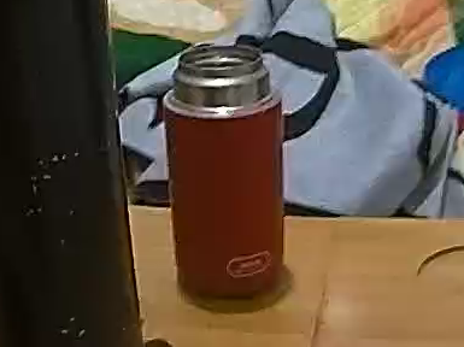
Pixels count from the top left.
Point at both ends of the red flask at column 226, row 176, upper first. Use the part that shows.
column 220, row 45 and column 232, row 306

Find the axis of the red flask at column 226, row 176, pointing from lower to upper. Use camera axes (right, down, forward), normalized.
(-0.04, -0.93, -0.36)

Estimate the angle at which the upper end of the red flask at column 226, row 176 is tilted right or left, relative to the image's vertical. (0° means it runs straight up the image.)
3 degrees left

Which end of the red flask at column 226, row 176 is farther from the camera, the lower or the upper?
Lower

